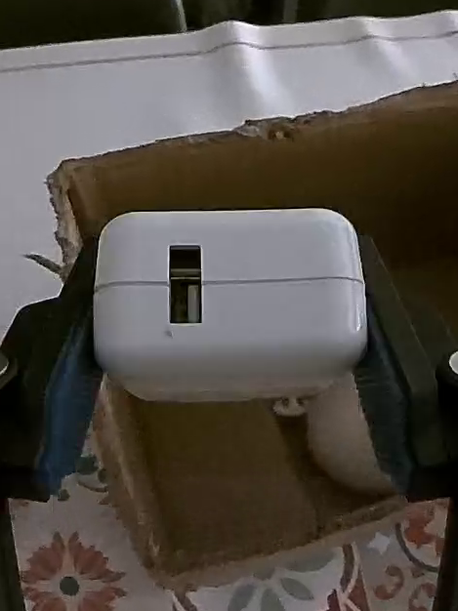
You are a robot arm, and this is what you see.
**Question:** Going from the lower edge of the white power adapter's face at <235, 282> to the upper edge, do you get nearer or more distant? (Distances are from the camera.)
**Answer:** More distant.

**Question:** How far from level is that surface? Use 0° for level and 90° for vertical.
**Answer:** 15 degrees.

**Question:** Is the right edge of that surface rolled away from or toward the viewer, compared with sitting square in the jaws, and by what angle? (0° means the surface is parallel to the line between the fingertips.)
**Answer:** Toward by 1 degree.

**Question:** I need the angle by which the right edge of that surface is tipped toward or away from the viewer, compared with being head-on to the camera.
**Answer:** Away by 1 degree.

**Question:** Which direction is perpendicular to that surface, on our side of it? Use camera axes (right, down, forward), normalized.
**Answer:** (0.00, -0.26, -0.97)

